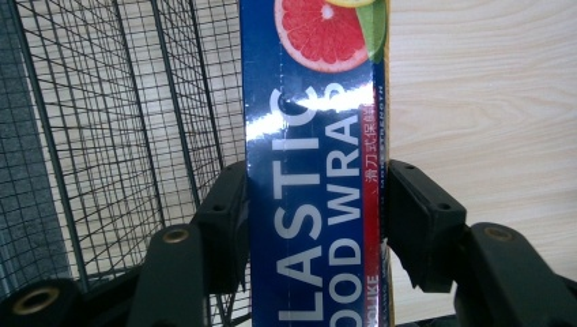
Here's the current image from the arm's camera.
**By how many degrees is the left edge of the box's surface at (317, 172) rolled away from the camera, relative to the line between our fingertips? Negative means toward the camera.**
4

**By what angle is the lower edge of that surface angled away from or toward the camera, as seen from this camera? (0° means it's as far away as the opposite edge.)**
4 degrees away

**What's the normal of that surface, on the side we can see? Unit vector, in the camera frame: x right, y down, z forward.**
(-0.06, 0.03, -1.00)

